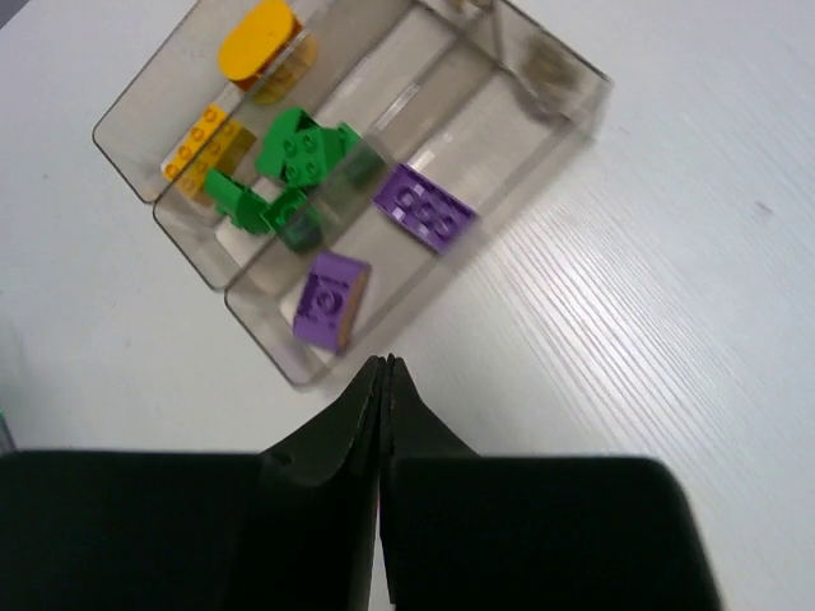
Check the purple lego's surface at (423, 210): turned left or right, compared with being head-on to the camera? left
